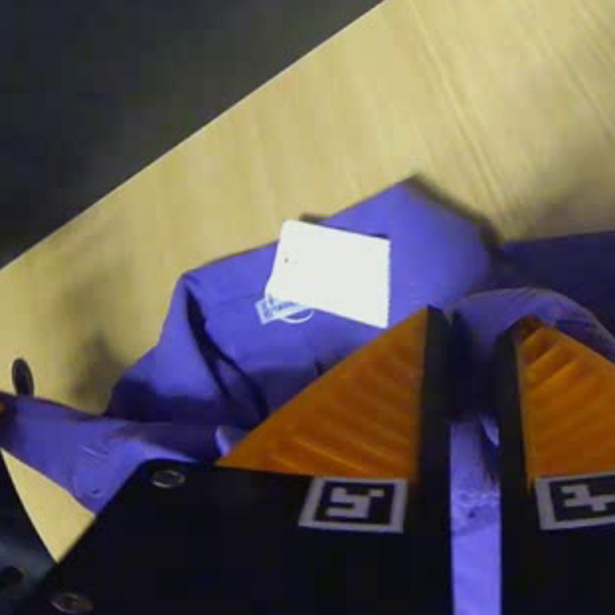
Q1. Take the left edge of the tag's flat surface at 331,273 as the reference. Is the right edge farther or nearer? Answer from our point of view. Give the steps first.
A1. Normal (right, down, forward): x=-0.69, y=0.02, z=-0.73
Result: nearer

